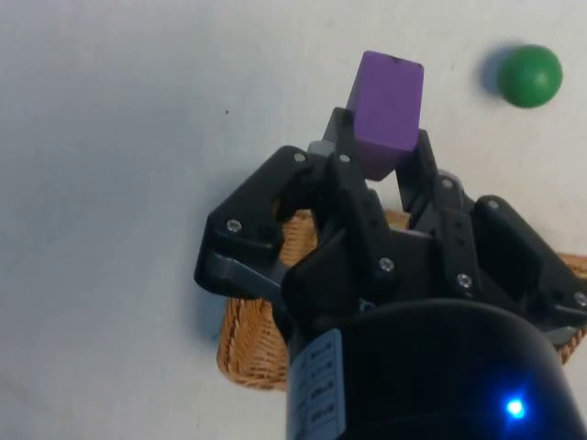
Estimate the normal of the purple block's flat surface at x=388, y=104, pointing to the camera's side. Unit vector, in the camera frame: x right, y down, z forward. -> (0.10, -0.35, -0.93)
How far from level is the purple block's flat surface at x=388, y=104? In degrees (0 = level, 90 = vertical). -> 51 degrees
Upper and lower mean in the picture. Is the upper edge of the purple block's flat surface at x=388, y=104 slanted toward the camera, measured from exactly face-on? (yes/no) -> no
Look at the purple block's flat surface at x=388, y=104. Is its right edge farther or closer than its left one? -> farther
